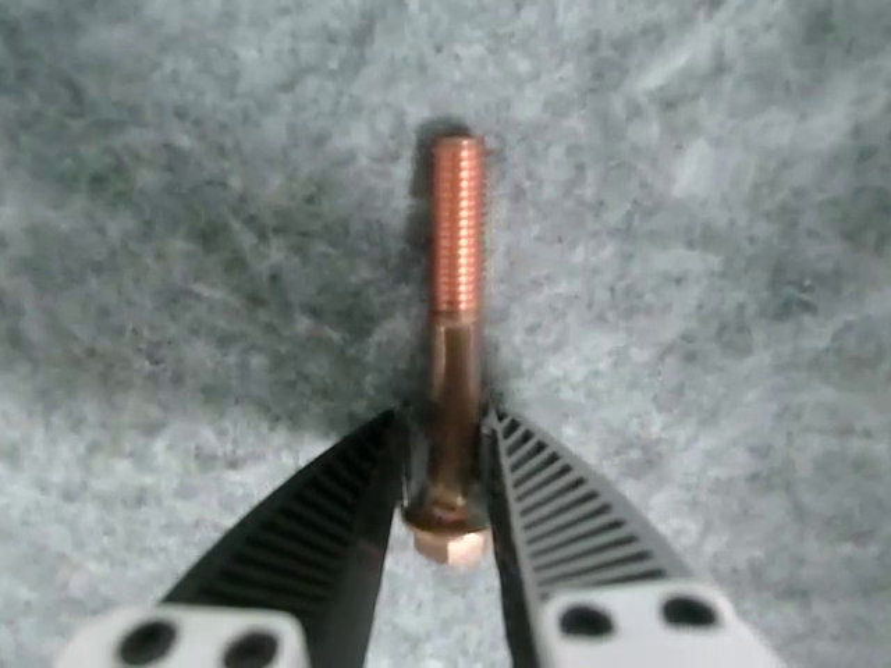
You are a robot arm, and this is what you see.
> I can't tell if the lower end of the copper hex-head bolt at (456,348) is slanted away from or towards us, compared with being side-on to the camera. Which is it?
Away from us
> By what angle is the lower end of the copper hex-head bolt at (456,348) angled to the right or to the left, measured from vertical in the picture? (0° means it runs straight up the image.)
To the left by 2 deg
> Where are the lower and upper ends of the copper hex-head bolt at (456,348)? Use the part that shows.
(449,563) and (463,136)
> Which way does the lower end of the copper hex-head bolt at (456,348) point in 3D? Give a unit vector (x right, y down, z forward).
(-0.02, 0.94, 0.35)
